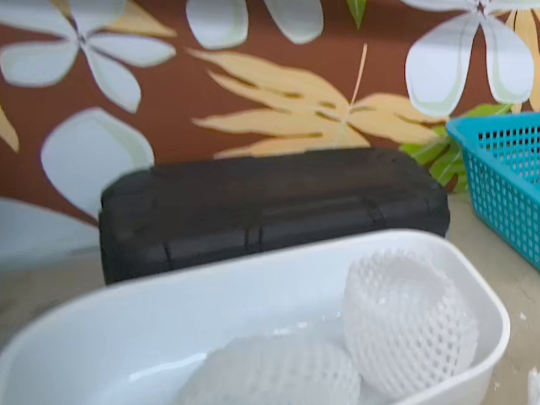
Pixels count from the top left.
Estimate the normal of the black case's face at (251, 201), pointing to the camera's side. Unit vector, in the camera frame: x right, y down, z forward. [-0.10, -0.87, -0.49]
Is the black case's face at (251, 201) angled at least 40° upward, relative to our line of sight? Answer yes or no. Yes.
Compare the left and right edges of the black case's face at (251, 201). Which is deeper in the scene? Left.
